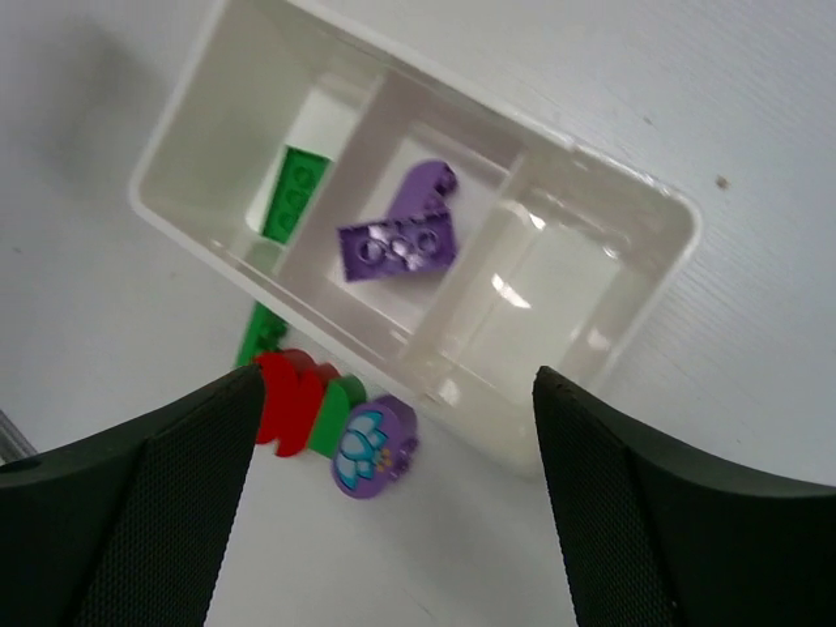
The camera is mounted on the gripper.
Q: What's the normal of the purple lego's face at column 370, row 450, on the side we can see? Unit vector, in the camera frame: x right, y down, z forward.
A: x=-0.25, y=0.01, z=-0.97
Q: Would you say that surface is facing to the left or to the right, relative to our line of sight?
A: left
